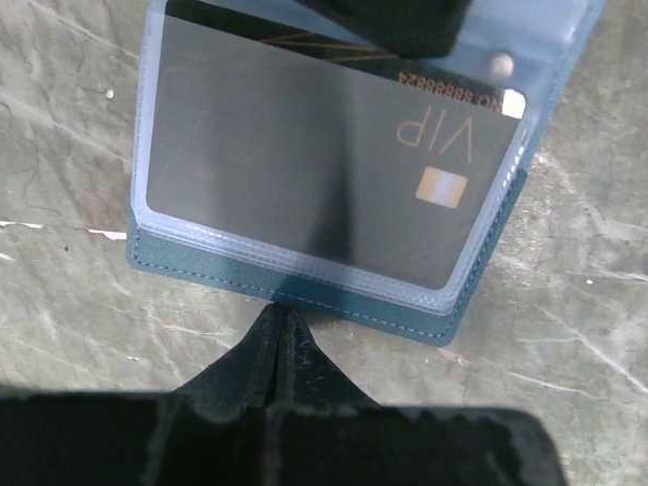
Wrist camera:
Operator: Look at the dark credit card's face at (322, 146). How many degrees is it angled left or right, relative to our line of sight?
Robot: 7° left
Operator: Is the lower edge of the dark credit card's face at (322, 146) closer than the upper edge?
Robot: no
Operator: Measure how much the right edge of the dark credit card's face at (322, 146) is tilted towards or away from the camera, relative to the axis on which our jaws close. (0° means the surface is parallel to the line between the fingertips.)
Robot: 8° towards
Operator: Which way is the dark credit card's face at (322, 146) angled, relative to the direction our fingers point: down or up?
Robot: up
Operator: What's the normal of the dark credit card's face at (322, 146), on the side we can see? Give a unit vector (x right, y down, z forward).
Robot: [-0.12, 0.44, -0.89]
